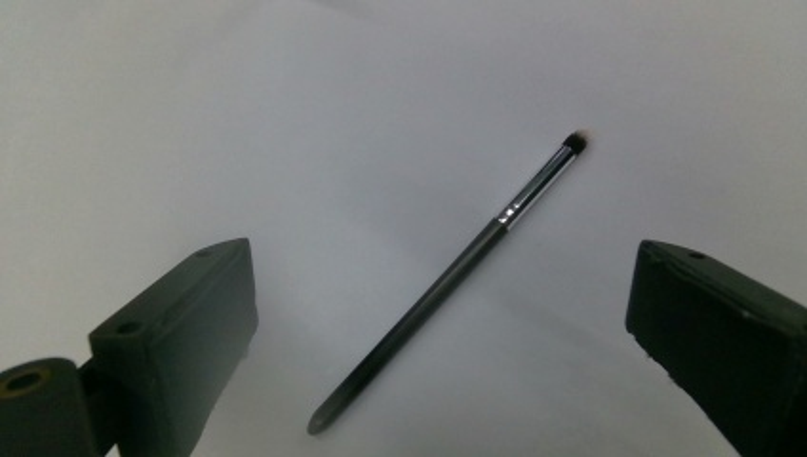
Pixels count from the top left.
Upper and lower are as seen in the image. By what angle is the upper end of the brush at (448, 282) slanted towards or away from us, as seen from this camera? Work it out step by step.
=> Ends: upper (583, 135); lower (309, 433)
Axis, lower to upper (right, down, forward): (0.69, -0.72, 0.11)
Result: 6 deg away from us
